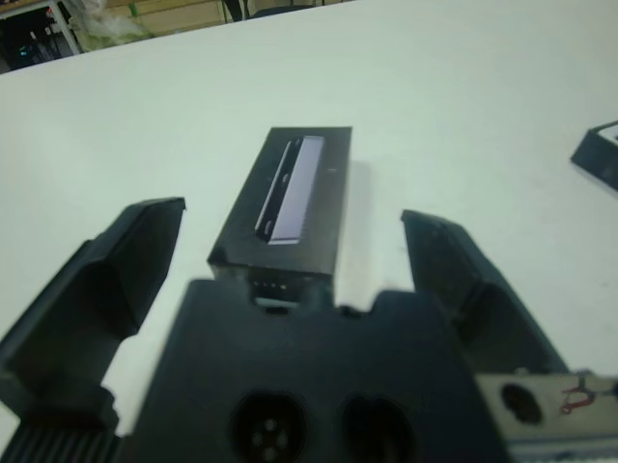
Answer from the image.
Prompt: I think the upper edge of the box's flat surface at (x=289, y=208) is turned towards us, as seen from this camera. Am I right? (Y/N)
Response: N

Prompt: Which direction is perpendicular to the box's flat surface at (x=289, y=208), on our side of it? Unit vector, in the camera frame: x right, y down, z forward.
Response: (-0.04, -0.66, -0.75)

